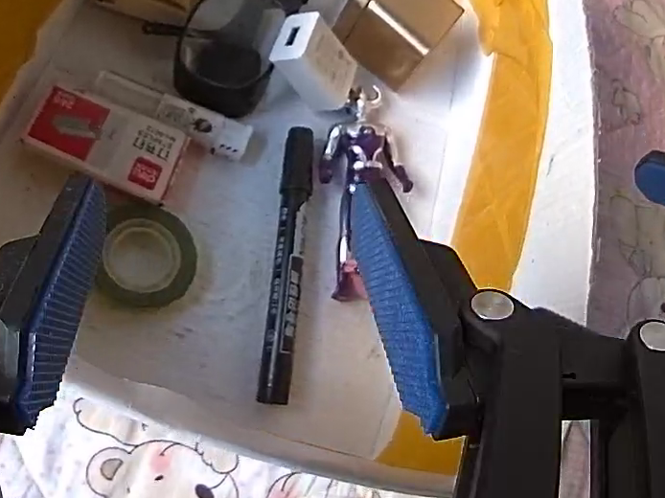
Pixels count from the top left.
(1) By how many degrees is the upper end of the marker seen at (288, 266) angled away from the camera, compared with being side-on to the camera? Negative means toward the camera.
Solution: 14
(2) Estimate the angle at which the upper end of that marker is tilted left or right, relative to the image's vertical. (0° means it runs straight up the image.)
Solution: 6° right
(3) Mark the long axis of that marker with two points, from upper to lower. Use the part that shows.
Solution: (301, 126) and (271, 404)
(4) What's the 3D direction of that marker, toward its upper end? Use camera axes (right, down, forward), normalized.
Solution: [0.06, -0.96, 0.27]
